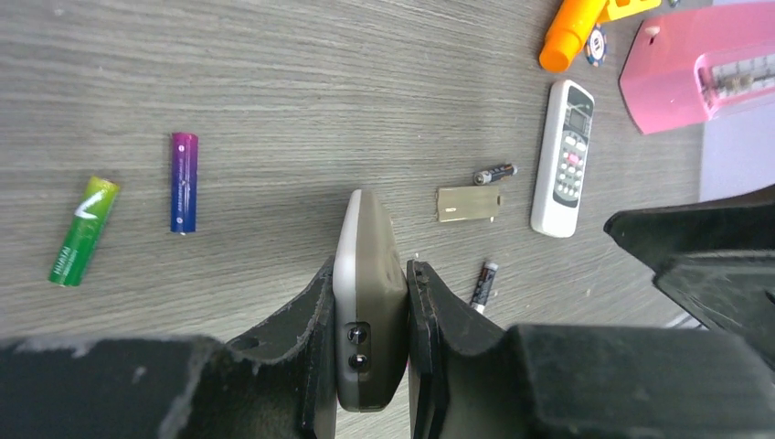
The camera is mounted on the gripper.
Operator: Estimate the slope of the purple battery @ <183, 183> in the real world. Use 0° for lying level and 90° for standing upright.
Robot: 1°
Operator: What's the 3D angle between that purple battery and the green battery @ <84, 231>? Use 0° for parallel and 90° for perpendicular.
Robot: 18°
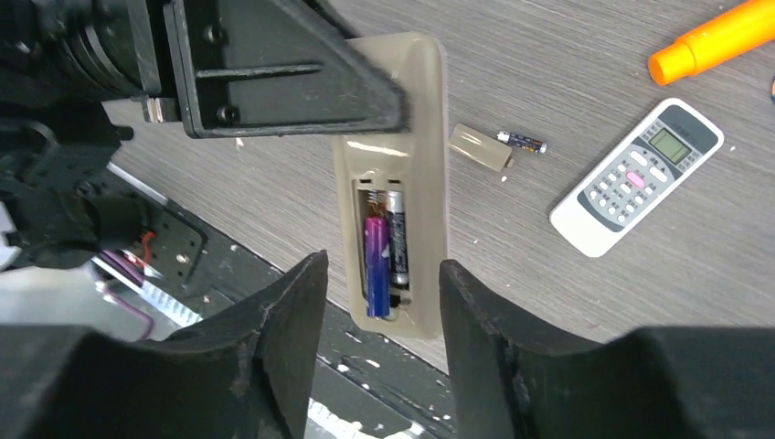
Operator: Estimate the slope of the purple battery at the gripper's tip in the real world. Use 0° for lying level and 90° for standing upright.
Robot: 4°
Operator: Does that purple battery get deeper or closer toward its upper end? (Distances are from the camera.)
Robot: closer
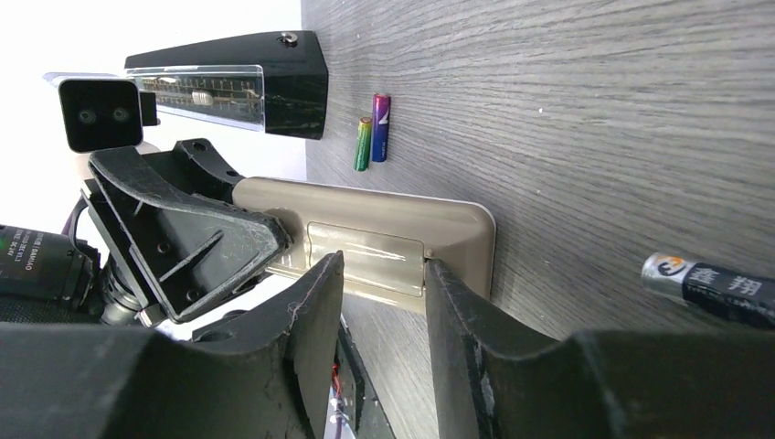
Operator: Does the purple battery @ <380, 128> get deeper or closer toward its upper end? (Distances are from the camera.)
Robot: closer
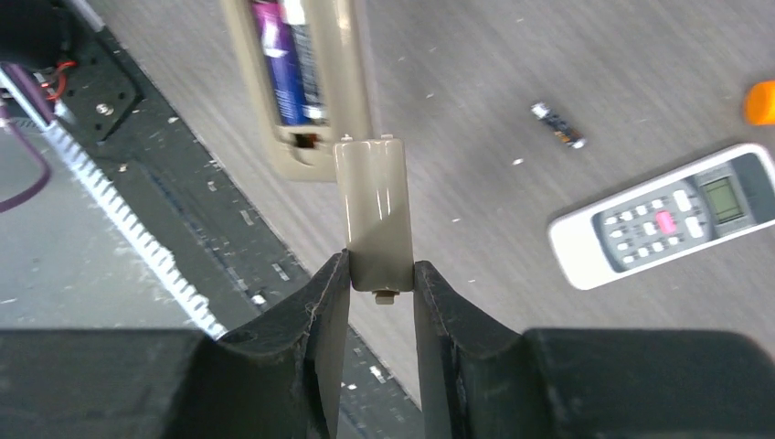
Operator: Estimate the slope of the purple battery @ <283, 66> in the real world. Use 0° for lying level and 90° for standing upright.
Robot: 16°
